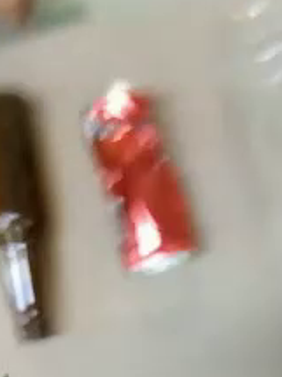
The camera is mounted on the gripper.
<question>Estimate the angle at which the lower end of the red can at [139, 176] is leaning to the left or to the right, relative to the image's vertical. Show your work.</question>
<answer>Ends: lower [170, 268]; upper [108, 84]
Result: To the right by 19 deg</answer>
